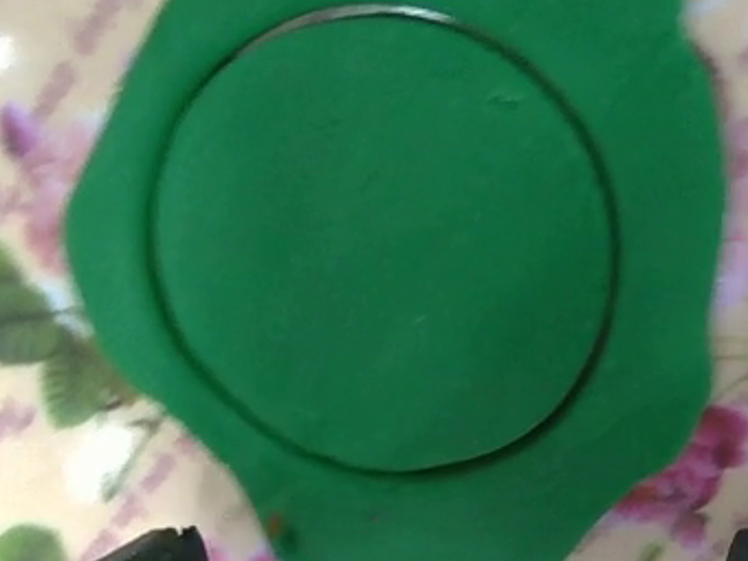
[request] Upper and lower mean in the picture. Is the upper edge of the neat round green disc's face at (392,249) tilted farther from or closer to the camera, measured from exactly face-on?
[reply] Closer.
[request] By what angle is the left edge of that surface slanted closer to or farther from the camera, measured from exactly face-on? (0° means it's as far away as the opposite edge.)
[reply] Farther by 10°.
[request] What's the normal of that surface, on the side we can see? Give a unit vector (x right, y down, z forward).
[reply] [-0.18, 0.29, -0.94]
